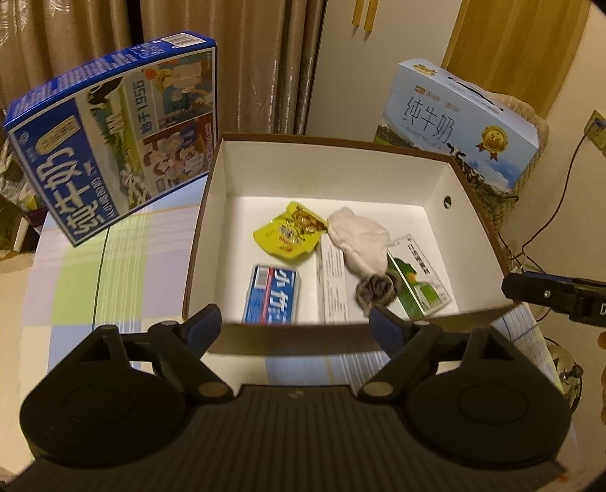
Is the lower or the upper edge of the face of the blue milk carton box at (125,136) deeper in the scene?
lower
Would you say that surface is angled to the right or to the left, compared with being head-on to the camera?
right
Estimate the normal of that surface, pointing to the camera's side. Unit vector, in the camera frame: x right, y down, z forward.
(0.67, 0.67, -0.33)
